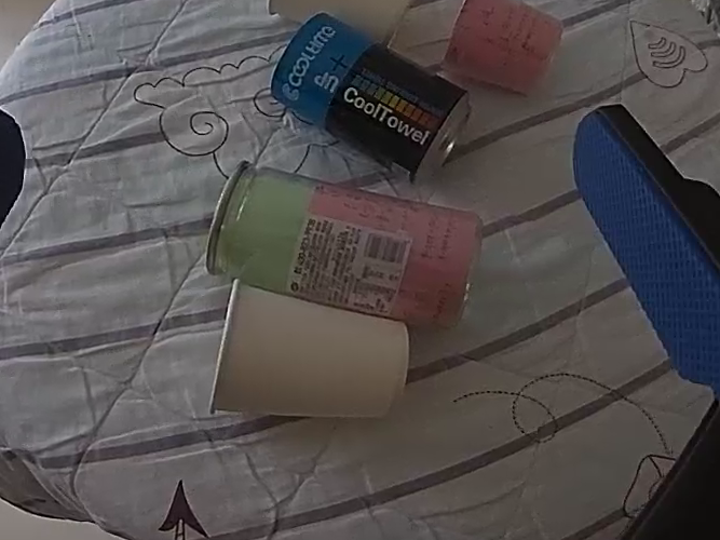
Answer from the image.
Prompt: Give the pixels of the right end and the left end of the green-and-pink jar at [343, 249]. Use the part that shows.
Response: [472, 276] and [215, 213]

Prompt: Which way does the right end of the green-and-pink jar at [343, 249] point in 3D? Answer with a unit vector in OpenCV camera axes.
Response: [0.97, 0.25, -0.02]

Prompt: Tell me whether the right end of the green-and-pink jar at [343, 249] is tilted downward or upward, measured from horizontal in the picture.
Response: down

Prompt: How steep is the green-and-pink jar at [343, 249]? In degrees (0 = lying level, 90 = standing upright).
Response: 0°

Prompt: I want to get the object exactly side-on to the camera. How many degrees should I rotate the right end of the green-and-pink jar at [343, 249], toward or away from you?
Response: turn it 3° away from me

